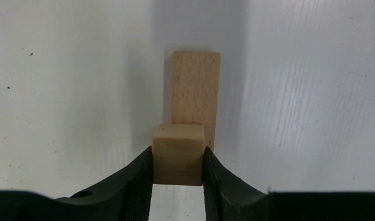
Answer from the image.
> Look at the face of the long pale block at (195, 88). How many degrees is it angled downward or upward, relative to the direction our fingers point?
36 degrees up
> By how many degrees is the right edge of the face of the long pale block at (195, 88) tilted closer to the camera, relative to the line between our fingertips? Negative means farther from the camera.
0
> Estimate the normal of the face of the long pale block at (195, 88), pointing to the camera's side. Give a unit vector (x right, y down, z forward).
(-0.01, 0.19, -0.98)
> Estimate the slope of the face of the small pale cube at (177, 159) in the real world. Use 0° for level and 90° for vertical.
3 degrees
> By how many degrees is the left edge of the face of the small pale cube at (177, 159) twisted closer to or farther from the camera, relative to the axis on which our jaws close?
2 degrees farther
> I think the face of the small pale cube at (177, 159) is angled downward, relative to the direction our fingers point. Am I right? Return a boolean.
False
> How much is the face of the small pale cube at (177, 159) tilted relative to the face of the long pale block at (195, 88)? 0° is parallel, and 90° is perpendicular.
2 degrees
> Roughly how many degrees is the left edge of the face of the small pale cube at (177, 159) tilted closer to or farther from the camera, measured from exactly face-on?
5 degrees farther
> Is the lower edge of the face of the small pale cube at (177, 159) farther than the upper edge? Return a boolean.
True
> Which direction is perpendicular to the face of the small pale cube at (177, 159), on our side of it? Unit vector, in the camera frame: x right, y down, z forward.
(-0.04, 0.20, -0.98)
